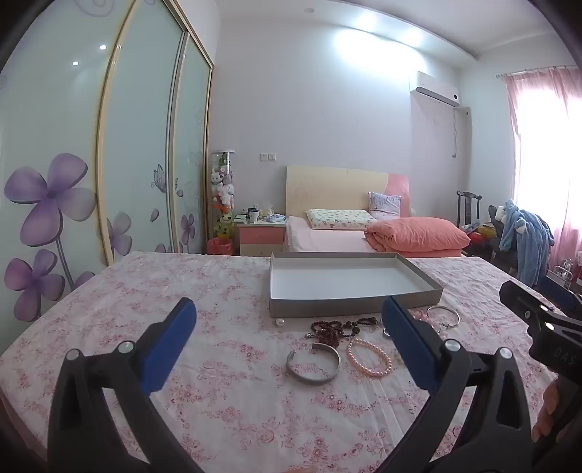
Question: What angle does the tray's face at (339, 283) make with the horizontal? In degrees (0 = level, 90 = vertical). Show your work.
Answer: Normal (right, down, forward): (0.04, -0.95, -0.30)
Up: (0.03, -0.96, -0.29)
Result: 1 degree

